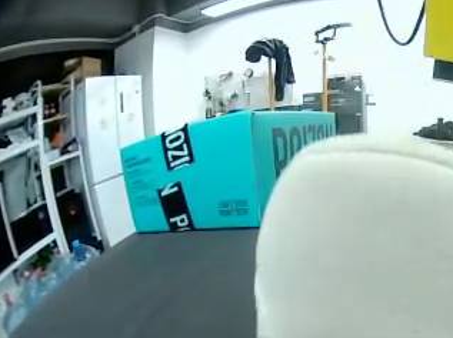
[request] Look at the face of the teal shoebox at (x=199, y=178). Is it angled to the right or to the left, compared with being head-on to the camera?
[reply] to the left
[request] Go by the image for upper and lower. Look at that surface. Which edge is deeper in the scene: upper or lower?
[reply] the lower edge
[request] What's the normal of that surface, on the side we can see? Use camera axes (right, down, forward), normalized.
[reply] x=-0.54, y=0.18, z=-0.82
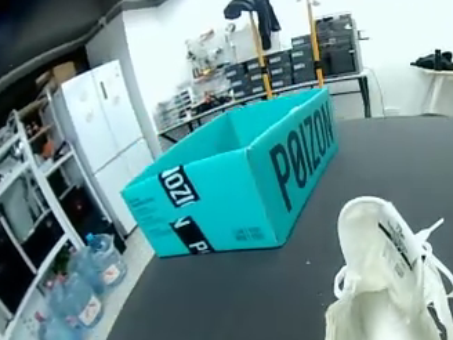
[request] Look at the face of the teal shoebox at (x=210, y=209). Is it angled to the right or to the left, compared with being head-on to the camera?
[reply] to the left
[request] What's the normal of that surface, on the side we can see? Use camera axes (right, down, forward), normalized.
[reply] x=-0.46, y=0.46, z=-0.76
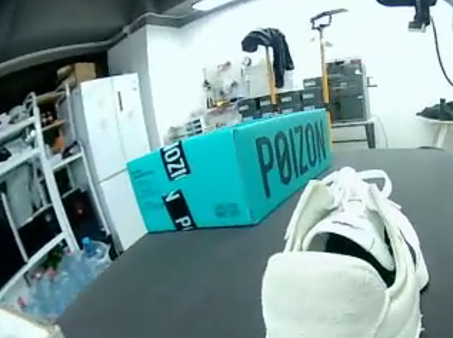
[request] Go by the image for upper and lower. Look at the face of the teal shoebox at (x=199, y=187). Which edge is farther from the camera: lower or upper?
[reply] the lower edge
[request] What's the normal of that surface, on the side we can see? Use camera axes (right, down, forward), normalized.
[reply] x=-0.55, y=0.27, z=-0.79
